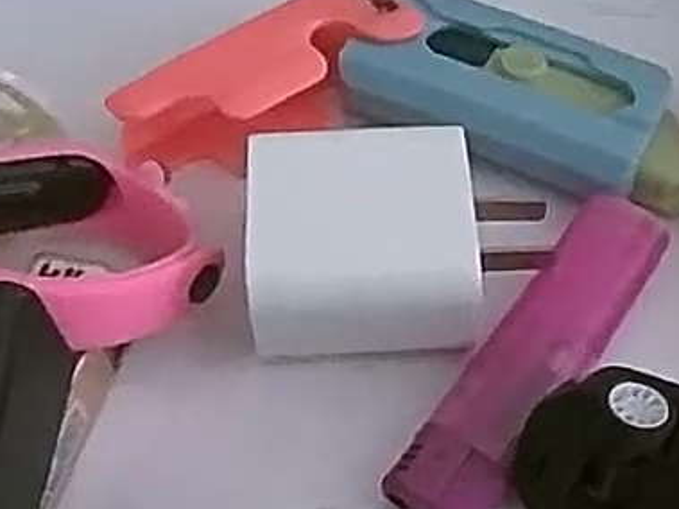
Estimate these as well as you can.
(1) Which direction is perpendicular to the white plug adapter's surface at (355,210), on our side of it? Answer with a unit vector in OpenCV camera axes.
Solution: [-0.02, -0.58, -0.81]
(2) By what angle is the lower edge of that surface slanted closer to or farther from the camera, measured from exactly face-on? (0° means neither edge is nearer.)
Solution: 38 deg closer to the camera
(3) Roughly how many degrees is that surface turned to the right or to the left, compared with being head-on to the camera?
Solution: 1 deg to the left
